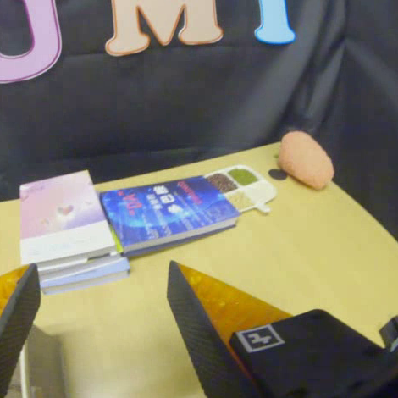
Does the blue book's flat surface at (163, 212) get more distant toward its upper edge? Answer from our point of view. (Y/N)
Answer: Y
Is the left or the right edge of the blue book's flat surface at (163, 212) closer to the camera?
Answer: The left edge
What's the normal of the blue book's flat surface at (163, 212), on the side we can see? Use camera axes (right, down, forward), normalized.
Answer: (0.18, -0.78, -0.60)
